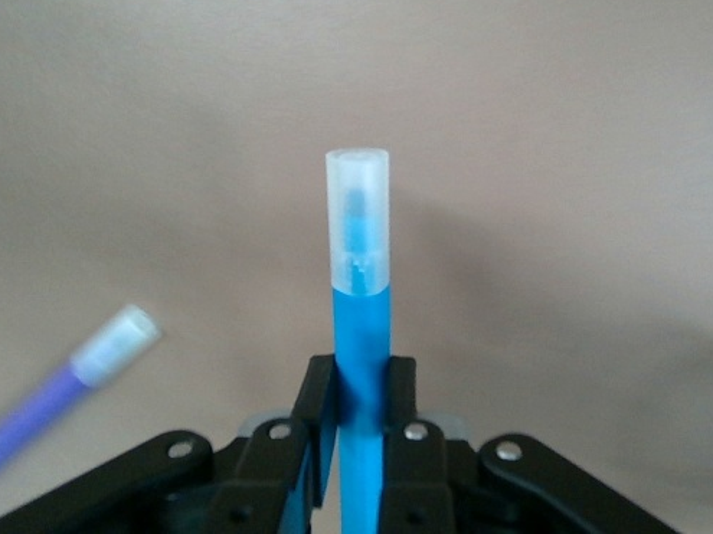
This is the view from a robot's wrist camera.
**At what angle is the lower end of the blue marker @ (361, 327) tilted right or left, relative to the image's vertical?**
1° right

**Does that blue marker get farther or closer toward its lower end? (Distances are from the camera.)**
farther

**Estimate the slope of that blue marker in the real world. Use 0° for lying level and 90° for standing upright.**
2°

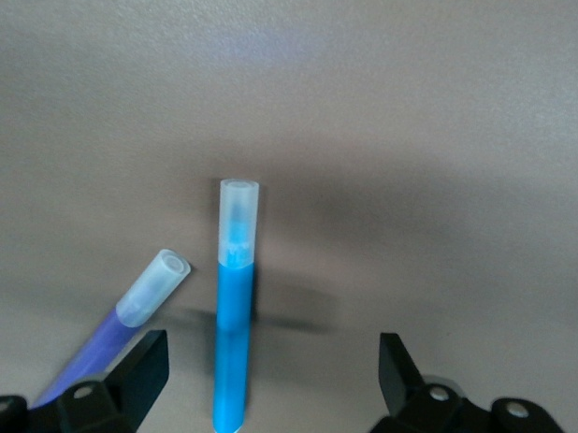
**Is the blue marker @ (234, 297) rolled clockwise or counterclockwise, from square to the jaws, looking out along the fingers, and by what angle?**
6° clockwise

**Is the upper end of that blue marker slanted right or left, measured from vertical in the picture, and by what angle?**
3° right

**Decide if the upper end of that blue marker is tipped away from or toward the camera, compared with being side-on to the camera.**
toward the camera

